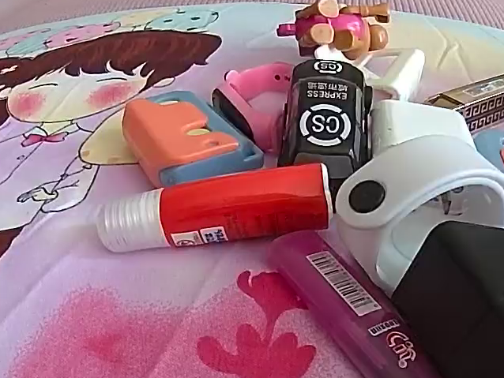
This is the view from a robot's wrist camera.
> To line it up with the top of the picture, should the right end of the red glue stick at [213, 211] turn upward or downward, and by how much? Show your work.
Ends: right [330, 194]; left [97, 234]
Result: turn it downward by 10°
